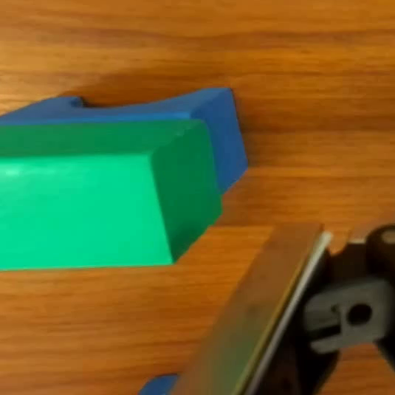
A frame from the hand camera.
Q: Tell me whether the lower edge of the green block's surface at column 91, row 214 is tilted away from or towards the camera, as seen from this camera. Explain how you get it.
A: Normal (right, down, forward): x=-0.37, y=0.41, z=-0.83
Result: Away.
